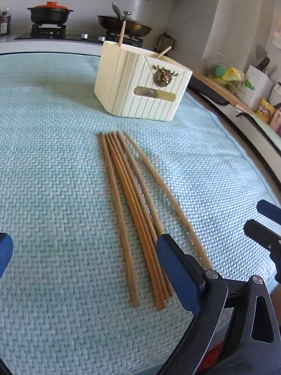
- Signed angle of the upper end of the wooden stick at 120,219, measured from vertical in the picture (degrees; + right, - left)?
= -11
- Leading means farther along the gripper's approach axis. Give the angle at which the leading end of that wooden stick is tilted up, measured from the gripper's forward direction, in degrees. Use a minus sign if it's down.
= 35
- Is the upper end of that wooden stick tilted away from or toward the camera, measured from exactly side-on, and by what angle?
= 35° away from the camera
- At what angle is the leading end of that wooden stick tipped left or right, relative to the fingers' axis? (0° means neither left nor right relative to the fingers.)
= 5° left
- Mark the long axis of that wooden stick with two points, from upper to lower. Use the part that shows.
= 101,133 and 135,306
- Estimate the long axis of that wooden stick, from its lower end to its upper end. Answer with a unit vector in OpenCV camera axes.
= (-0.26, -0.78, 0.57)
